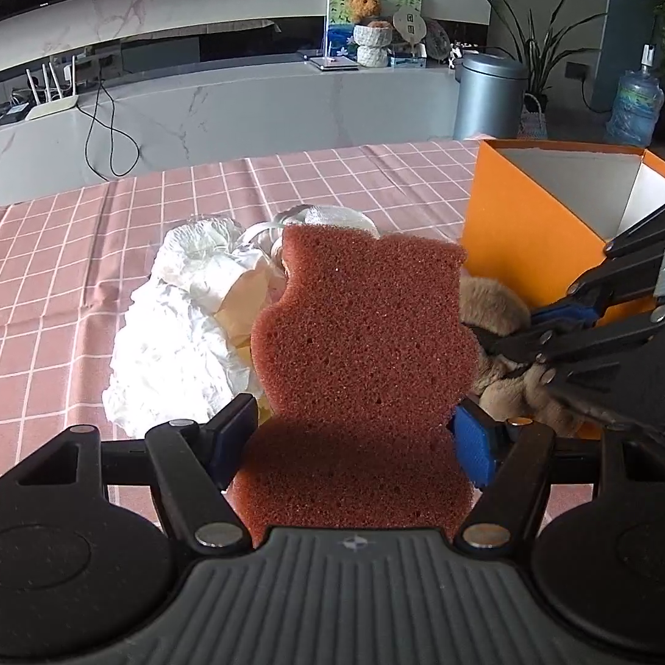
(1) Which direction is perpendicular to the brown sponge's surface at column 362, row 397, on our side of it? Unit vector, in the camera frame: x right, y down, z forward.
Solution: x=0.07, y=-0.17, z=-0.98
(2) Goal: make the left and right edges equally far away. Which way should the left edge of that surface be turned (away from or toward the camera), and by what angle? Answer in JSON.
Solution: {"turn": "away", "degrees": 8}
